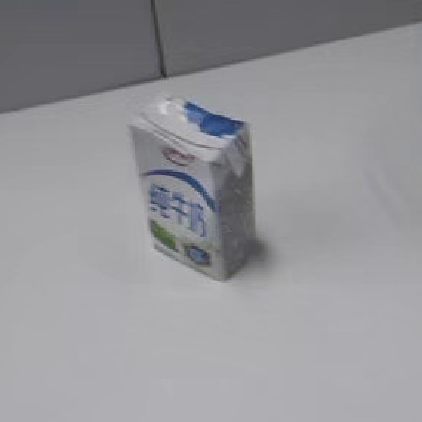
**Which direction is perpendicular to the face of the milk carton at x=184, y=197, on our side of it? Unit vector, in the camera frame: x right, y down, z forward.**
(-0.60, 0.52, -0.61)

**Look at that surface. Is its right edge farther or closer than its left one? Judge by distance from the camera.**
closer

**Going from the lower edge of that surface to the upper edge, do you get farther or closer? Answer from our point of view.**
closer

